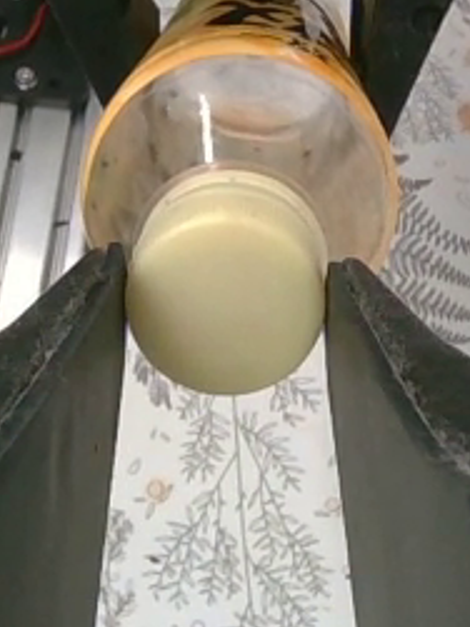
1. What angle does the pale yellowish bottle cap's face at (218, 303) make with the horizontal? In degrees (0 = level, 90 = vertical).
50°
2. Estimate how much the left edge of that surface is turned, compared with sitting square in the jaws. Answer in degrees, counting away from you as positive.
0
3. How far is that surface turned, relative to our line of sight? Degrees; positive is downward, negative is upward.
29
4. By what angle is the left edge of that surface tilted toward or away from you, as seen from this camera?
1° away from me
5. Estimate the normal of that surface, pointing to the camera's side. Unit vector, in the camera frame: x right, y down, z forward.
x=0.00, y=0.49, z=-0.87
